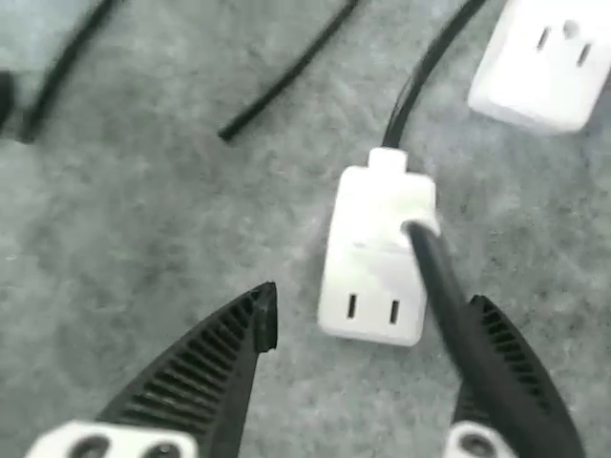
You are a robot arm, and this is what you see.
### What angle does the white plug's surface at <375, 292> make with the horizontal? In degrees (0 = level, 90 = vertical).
2°.

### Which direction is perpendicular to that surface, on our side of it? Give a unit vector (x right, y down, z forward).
(-0.08, -0.03, -1.00)

